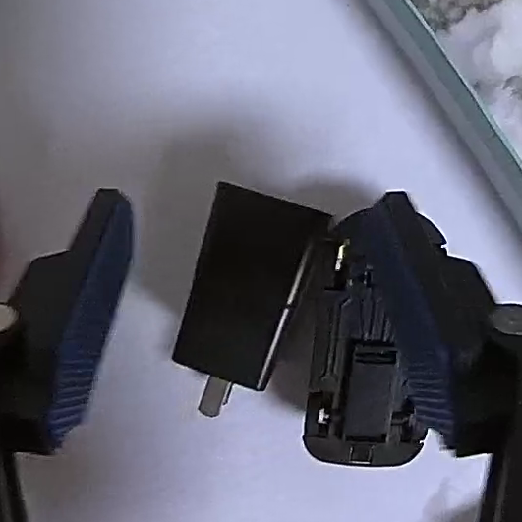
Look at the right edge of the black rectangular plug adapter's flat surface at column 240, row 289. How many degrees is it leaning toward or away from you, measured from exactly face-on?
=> toward by 12°
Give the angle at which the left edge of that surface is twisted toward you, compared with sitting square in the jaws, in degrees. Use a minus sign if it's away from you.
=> -11
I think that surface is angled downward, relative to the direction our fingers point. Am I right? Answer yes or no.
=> no
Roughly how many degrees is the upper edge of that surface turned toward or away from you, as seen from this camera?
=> toward by 8°
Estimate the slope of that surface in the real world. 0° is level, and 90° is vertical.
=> 5°
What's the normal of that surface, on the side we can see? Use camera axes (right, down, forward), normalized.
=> (-0.17, 0.09, -0.98)
